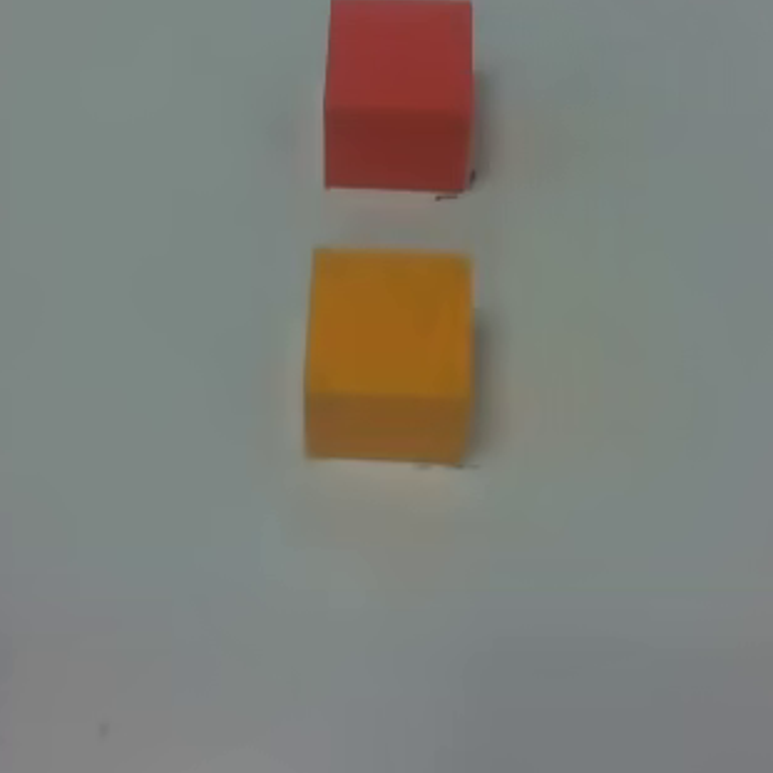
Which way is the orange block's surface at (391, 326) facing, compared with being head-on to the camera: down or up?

up

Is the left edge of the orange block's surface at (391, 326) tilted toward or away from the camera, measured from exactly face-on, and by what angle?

toward by 3°

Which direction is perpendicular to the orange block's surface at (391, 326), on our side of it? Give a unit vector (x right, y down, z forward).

[0.04, -0.40, -0.92]

